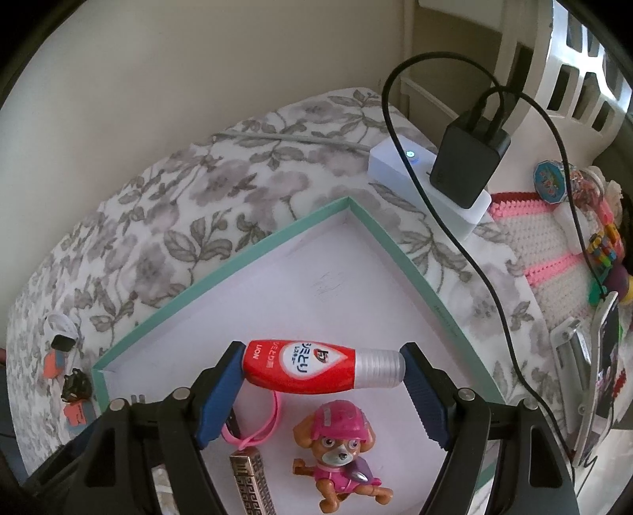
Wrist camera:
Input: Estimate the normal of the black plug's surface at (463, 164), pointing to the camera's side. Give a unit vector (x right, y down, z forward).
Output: (-0.65, 0.72, -0.24)
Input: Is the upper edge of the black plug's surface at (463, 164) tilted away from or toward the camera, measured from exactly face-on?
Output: Toward
